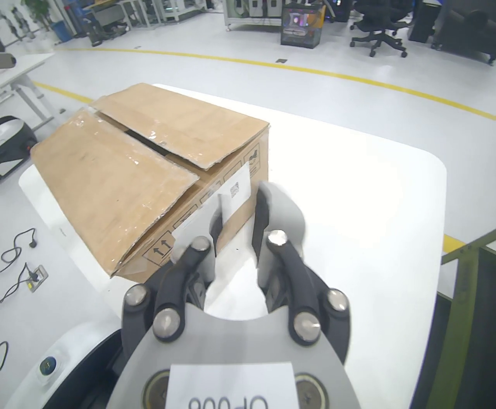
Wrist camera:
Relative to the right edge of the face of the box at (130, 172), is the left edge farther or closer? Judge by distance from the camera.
Farther.
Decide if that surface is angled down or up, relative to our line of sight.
Up.
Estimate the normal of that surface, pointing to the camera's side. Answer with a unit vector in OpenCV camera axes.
[-0.13, -0.50, -0.85]
